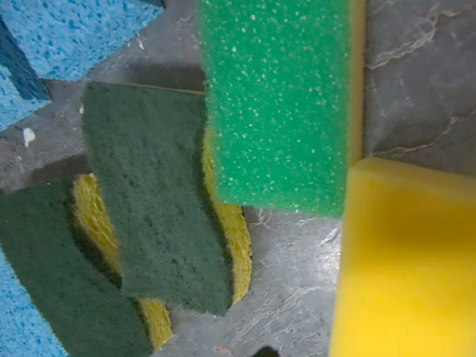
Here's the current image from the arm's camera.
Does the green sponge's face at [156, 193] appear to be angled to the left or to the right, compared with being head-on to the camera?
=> left
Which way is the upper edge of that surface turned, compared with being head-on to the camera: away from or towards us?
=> towards
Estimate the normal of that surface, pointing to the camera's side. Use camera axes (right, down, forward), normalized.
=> x=-0.64, y=0.23, z=-0.74
